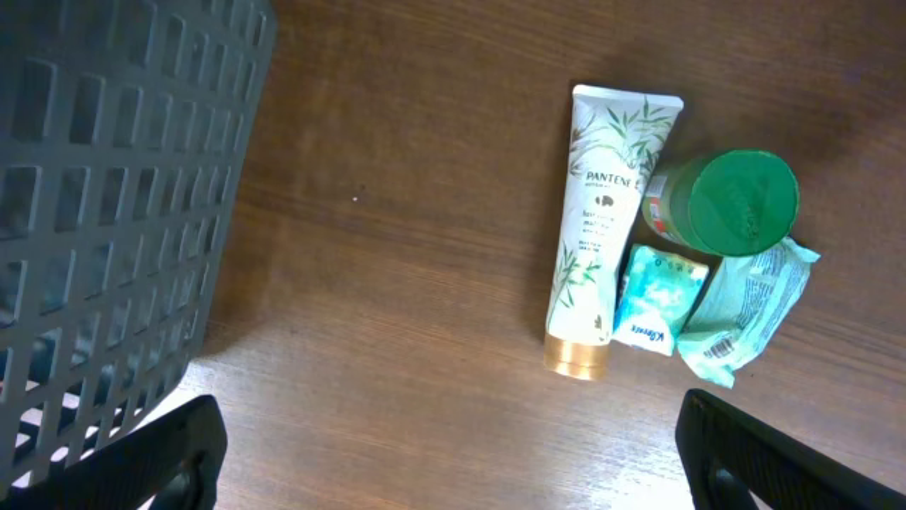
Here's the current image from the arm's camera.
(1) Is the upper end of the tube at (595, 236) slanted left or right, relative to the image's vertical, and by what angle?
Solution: right by 10 degrees
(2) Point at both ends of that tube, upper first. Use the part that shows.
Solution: (621, 88) and (569, 375)
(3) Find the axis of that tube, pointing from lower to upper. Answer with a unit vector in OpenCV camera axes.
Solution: x=0.17, y=-0.98, z=-0.05
